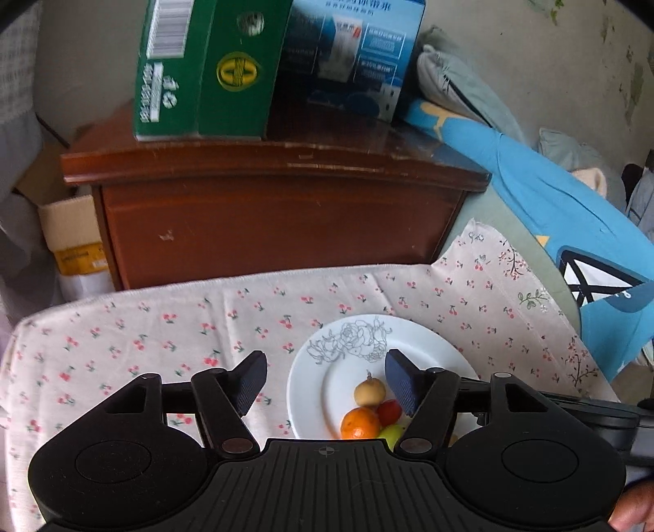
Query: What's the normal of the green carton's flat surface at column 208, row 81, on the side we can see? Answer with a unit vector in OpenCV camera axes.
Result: x=0.28, y=0.63, z=-0.73
